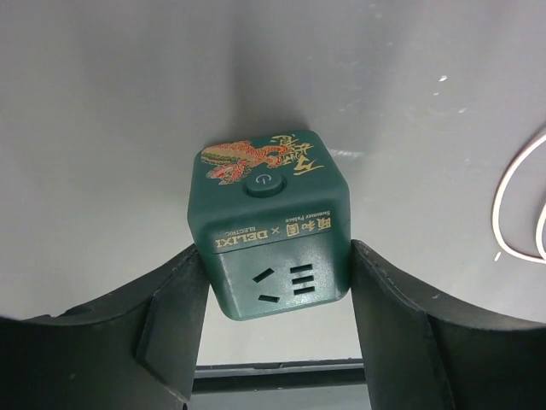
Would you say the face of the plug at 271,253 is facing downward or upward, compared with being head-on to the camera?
Downward.
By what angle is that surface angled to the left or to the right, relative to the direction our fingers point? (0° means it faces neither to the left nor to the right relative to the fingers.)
To the right by 10°.
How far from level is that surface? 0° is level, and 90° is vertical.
4°.
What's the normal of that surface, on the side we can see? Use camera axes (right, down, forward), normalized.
[0.14, 0.51, -0.85]
